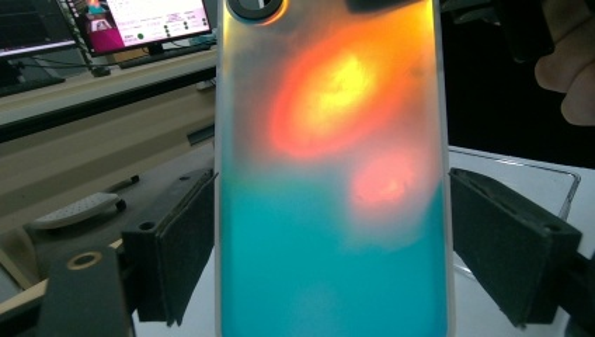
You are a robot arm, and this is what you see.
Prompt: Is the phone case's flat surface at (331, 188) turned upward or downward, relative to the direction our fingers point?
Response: Up

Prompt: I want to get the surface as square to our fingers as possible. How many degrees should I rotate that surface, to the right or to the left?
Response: Turn it right by 1°

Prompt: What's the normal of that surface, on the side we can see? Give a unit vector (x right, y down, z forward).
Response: x=-0.02, y=-0.18, z=-0.98

